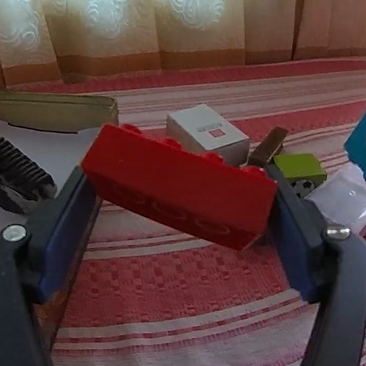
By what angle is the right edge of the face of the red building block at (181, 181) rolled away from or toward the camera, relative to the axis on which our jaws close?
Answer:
0°
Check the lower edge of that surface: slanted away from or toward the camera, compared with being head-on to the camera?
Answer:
toward the camera
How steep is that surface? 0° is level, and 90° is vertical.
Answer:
31°
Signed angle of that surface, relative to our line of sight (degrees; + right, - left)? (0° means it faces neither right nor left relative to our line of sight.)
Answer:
2
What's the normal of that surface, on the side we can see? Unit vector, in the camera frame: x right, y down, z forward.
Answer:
x=0.04, y=-0.33, z=-0.94
